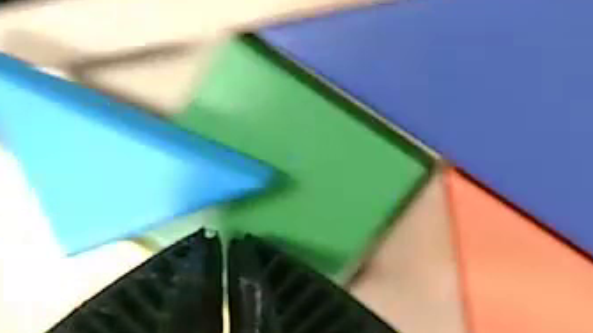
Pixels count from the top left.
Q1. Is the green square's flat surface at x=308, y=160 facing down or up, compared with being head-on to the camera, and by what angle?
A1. Down by 20 degrees.

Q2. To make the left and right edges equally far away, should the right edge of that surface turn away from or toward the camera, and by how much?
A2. Turn it away from the camera by 9 degrees.

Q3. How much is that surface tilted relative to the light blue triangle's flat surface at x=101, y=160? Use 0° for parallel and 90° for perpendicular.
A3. 1 degree.

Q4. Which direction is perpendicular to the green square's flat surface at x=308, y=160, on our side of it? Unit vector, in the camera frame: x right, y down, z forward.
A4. [-0.16, 0.35, -0.92]

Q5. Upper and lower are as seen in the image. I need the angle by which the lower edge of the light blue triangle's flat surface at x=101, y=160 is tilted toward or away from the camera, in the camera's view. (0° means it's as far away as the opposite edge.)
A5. Away from the camera by 21 degrees.

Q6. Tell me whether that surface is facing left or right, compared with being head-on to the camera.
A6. Left.

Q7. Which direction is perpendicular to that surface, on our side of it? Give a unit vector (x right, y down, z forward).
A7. [-0.15, 0.34, -0.93]

